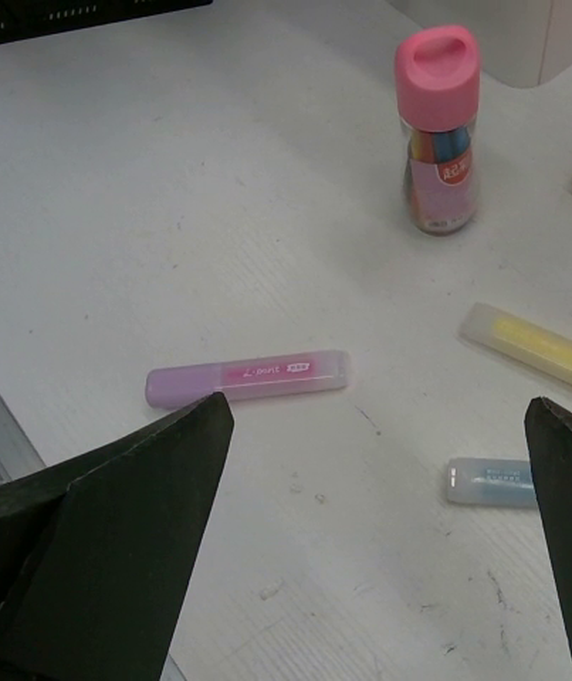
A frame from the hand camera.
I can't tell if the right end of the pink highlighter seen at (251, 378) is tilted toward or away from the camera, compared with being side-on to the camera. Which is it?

toward the camera

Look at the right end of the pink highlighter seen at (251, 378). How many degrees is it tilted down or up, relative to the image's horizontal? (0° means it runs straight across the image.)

up by 6°

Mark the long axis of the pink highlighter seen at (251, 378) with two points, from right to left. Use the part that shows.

(349, 369) and (144, 389)

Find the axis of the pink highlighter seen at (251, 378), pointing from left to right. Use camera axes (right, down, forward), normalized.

(0.98, -0.10, -0.16)

